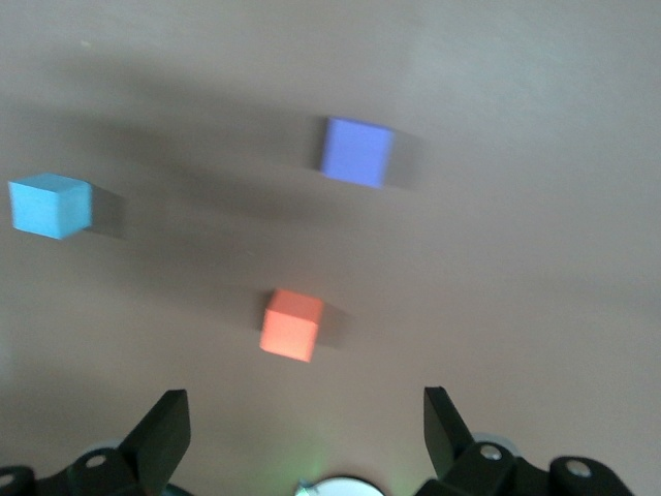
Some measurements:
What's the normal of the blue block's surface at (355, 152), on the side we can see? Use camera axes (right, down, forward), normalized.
x=-0.09, y=0.30, z=-0.95
